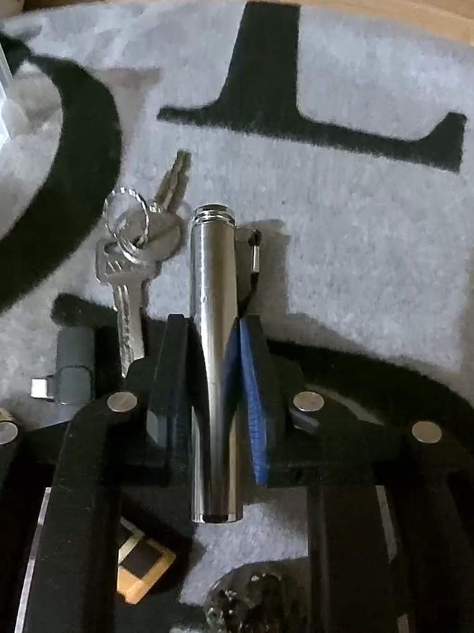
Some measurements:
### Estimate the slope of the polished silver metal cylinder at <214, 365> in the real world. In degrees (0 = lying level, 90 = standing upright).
3 deg

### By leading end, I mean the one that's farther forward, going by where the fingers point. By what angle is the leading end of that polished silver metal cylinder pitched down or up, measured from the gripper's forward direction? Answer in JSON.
{"direction": "up", "degrees": 47}

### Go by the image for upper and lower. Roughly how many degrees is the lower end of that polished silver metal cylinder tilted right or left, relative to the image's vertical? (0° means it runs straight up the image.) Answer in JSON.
{"direction": "none", "degrees": 0}

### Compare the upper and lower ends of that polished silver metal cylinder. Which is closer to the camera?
the lower end

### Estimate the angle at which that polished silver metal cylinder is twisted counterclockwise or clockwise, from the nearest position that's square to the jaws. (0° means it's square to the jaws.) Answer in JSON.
{"direction": "none", "degrees": 0}

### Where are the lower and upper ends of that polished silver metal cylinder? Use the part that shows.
<214, 522> and <214, 204>

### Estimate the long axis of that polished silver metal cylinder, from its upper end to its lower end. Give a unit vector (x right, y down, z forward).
(0.03, 0.96, -0.28)

